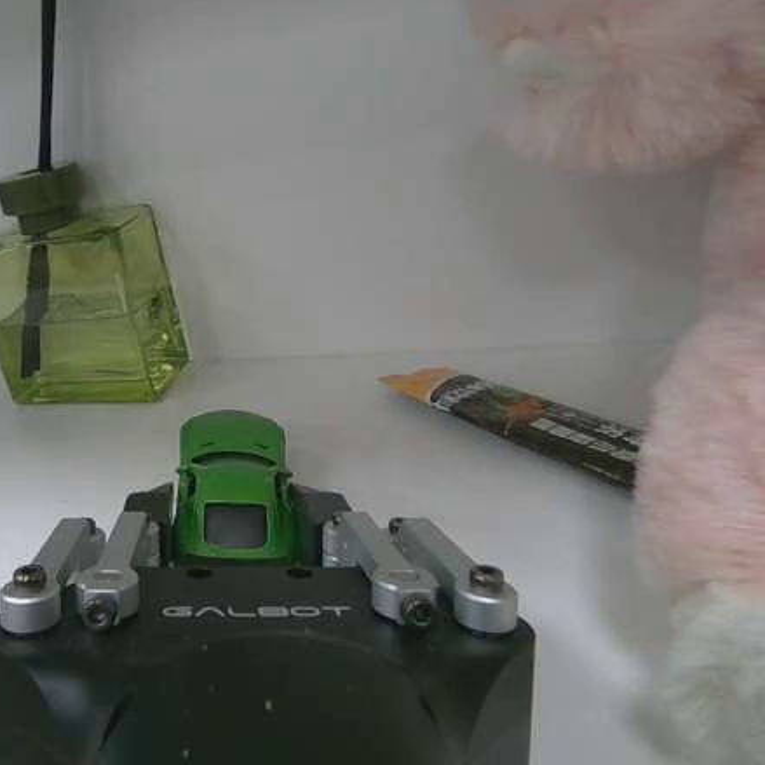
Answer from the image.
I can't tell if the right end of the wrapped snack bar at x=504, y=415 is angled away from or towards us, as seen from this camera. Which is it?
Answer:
towards
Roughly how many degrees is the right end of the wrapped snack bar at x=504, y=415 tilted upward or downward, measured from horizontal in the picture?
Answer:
down by 21 degrees
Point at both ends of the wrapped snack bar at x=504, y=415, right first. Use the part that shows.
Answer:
x=642, y=467 and x=384, y=370
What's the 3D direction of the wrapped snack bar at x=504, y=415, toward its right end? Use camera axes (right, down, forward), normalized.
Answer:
(0.71, 0.29, -0.64)
